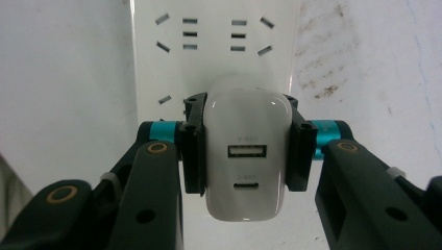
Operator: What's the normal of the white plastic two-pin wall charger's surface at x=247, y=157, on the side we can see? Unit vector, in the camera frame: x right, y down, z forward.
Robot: (-0.01, 0.32, -0.95)
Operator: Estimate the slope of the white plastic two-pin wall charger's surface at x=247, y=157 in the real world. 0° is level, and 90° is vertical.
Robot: 2 degrees
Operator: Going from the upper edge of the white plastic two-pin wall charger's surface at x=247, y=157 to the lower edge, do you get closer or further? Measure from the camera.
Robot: further
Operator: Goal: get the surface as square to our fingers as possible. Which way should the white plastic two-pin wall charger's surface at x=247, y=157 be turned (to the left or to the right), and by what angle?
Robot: turn it to the right by 1 degree
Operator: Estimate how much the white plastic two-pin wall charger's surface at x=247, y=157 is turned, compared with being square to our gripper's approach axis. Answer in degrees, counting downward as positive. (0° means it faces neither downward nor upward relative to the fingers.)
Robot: 1
